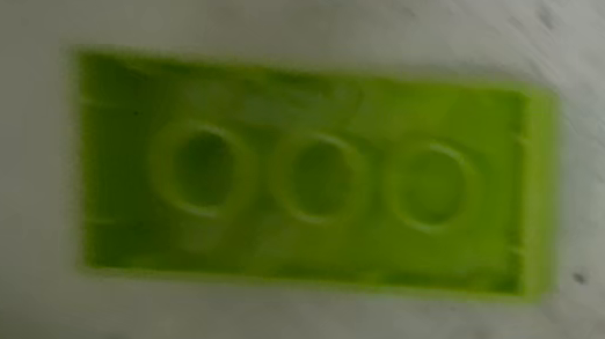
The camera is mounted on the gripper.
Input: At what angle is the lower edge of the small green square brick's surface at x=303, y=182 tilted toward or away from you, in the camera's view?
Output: 7° away
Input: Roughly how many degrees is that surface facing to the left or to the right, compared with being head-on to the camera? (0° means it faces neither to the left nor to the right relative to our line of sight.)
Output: 35° left
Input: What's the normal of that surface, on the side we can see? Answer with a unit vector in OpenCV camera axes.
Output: x=-0.57, y=0.08, z=-0.81
